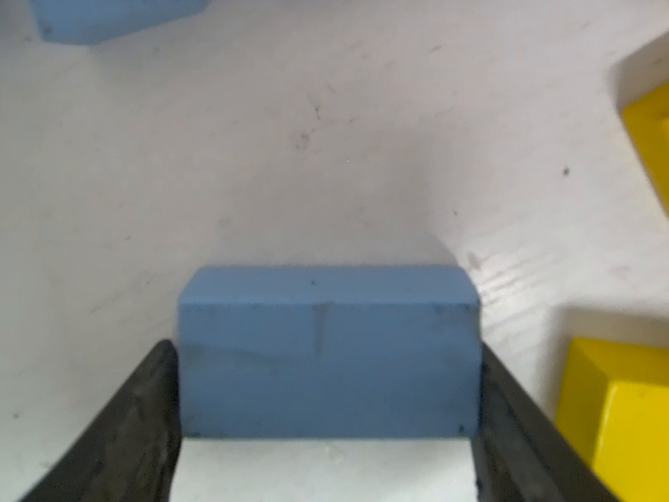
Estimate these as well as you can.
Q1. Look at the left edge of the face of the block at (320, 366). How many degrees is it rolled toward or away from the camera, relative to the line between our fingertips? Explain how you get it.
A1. Normal (right, down, forward): x=0.00, y=0.31, z=-0.95
Line between the fingertips: x=1.00, y=0.01, z=0.01
Result: away from the camera by 1°

